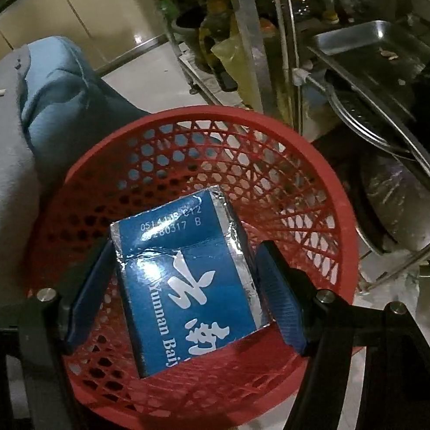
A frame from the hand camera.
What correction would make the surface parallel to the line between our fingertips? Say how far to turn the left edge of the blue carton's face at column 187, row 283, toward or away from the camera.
turn it 8 deg toward the camera
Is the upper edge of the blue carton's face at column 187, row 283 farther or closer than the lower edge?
farther
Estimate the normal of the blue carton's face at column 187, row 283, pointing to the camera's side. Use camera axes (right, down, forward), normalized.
(-0.03, -0.40, -0.92)
